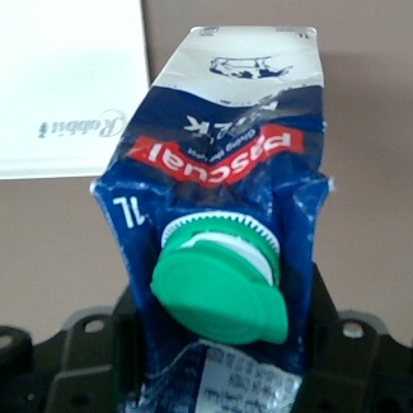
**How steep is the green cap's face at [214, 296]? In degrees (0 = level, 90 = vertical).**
14°.

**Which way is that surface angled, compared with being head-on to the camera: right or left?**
Left.

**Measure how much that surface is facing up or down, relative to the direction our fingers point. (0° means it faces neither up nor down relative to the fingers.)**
16° down.

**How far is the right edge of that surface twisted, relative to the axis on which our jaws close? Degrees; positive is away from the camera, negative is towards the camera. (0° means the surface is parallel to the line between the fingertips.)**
-13

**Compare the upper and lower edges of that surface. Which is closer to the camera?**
The upper edge.

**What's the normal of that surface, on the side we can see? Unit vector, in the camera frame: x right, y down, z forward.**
(-0.32, 0.55, -0.78)

